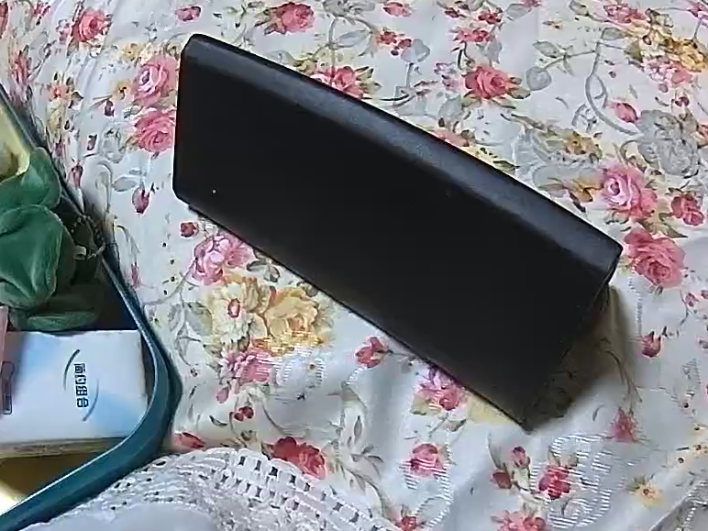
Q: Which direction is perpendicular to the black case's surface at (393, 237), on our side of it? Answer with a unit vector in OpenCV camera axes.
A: (-0.56, 0.42, -0.71)
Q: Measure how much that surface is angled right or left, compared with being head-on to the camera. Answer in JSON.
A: {"direction": "left", "degrees": 34}
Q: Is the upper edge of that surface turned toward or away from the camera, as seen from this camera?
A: toward
